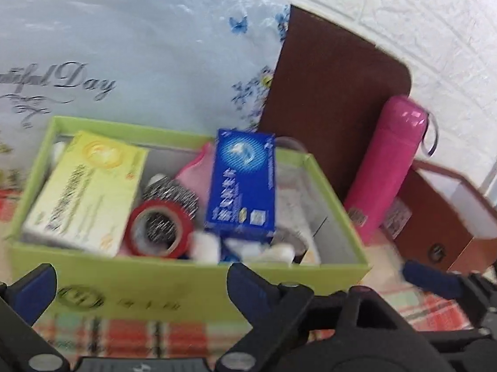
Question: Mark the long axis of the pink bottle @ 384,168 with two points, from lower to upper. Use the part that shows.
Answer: 352,235 and 409,98

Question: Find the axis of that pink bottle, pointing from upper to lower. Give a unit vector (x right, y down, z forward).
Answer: (-0.27, 0.85, 0.46)

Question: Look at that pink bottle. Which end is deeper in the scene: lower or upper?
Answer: The lower end.

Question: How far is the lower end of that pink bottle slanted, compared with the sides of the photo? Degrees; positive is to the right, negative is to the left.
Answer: -23

